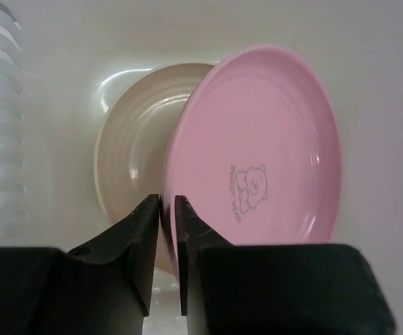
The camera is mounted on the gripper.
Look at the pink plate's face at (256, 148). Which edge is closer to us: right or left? left
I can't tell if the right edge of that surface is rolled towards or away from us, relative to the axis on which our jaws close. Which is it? away
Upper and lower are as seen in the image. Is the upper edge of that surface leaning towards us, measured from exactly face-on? yes
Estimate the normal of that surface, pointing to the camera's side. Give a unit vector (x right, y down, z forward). x=0.50, y=0.41, z=-0.77
